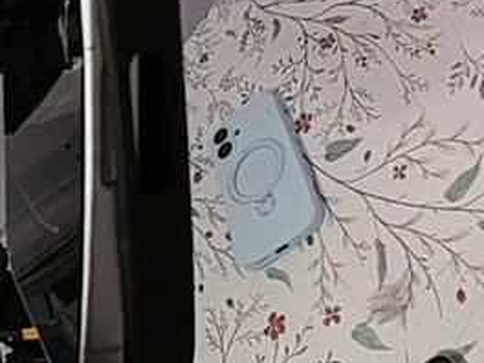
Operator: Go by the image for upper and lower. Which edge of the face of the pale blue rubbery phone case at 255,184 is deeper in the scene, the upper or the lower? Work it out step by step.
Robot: Normal (right, down, forward): (-0.60, -0.43, -0.68)
Result: The upper edge.
